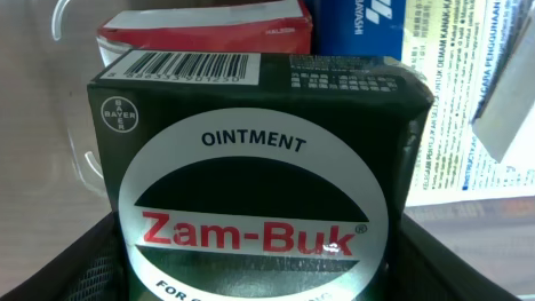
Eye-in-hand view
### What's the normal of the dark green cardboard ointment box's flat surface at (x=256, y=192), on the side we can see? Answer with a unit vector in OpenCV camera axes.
(-0.03, 0.45, -0.89)

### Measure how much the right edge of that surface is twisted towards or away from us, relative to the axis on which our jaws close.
5 deg towards us

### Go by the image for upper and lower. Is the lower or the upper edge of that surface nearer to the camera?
The upper edge

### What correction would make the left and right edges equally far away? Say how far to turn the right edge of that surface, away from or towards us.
Turn it 4 deg away from us

